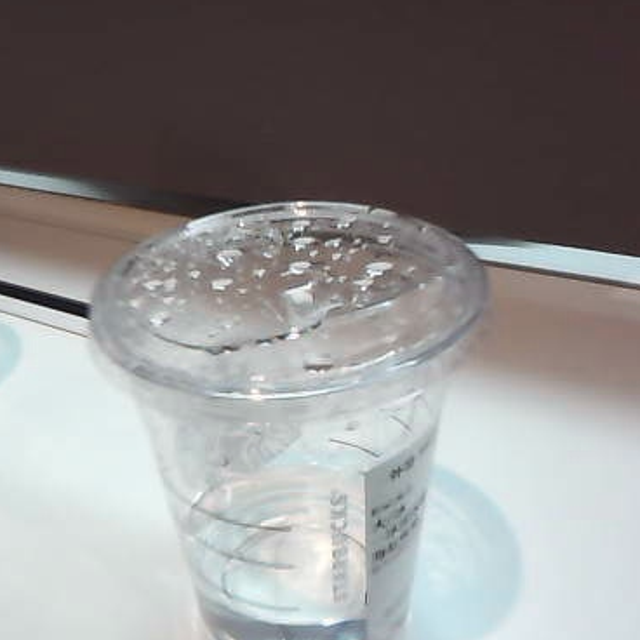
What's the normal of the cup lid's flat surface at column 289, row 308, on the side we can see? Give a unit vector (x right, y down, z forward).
(-0.05, -0.83, -0.56)

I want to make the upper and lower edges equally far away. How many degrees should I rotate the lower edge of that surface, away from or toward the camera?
Turn it away from the camera by 57°.

